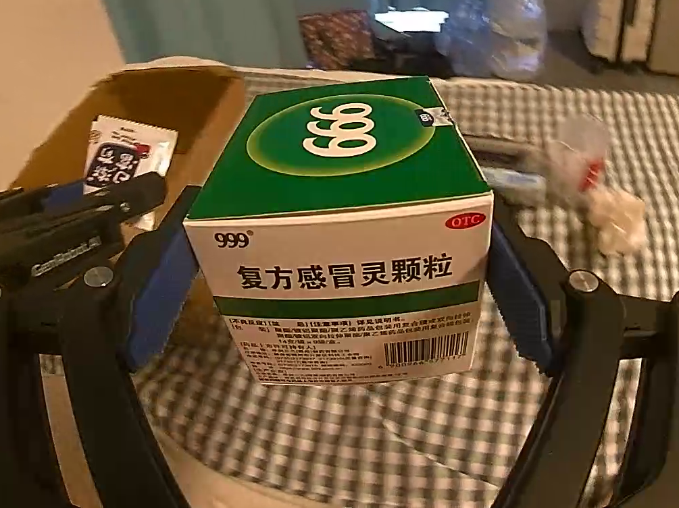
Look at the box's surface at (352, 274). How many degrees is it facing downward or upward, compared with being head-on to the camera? 43 degrees downward
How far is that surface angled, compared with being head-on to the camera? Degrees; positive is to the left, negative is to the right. 0
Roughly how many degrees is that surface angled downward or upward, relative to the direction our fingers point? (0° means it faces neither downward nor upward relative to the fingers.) 2 degrees downward
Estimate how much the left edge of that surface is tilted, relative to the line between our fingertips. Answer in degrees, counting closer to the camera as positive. -1
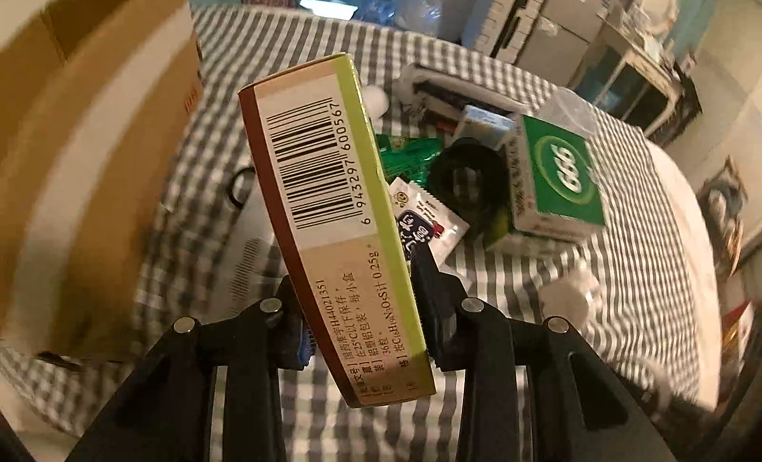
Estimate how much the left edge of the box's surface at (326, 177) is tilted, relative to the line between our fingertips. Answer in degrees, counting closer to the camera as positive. -1
